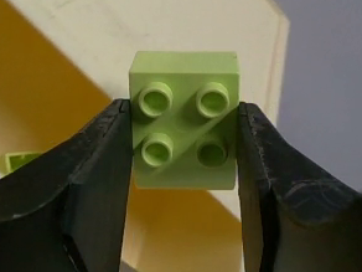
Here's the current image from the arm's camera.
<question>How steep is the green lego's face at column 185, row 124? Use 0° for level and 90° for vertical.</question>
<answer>68 deg</answer>
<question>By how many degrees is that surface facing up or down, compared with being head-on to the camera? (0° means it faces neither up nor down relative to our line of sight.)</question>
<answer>down by 25 deg</answer>
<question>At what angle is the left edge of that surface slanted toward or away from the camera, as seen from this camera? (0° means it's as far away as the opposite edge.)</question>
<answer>away by 2 deg</answer>
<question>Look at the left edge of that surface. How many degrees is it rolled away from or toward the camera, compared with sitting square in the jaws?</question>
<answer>0 deg</answer>
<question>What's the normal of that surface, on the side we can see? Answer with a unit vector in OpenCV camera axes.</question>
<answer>(-0.05, 0.44, -0.89)</answer>
